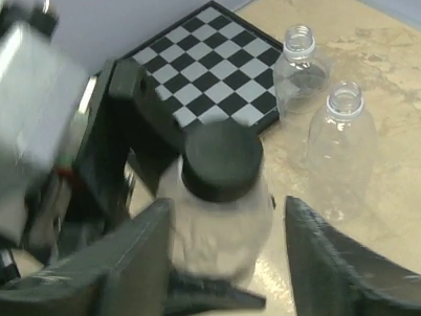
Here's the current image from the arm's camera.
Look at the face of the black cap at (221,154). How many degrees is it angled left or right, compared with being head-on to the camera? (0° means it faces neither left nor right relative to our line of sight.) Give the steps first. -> Normal (right, down, forward): x=-0.06, y=-0.52, z=-0.85
Result: left by 2°
